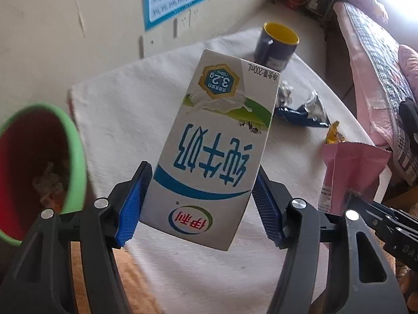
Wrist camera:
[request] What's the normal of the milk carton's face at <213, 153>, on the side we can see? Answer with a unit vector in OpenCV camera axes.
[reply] x=0.03, y=-0.09, z=-1.00
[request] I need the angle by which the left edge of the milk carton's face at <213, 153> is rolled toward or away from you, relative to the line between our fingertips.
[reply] 2 degrees away from me.
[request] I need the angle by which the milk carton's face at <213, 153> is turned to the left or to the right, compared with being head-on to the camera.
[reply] 3 degrees to the right.
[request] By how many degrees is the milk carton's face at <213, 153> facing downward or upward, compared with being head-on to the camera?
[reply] 6 degrees upward.
